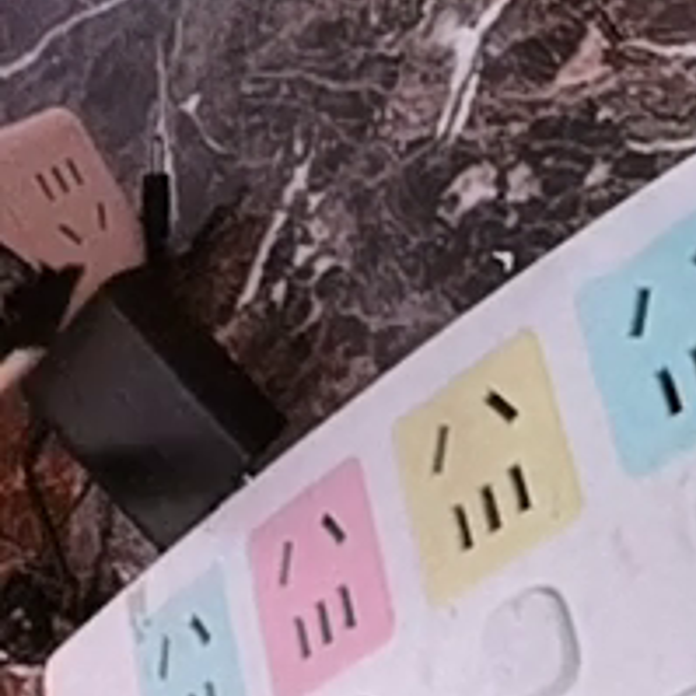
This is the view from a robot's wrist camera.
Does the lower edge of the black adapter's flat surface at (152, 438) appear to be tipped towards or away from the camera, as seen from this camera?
Away.
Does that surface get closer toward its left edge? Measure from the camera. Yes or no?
No.
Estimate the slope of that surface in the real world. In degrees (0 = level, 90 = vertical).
34°.
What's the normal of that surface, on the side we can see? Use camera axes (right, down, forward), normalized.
(-0.45, 0.11, -0.89)
